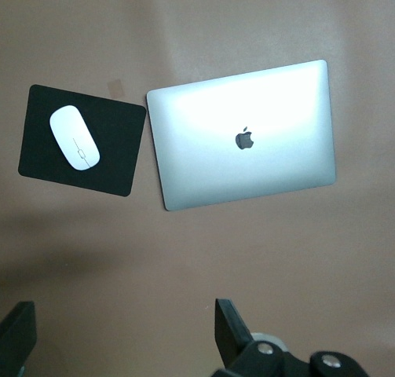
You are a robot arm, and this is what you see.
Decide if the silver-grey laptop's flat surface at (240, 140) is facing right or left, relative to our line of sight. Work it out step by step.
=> Normal (right, down, forward): [0.14, 0.16, -0.98]
Result: Right
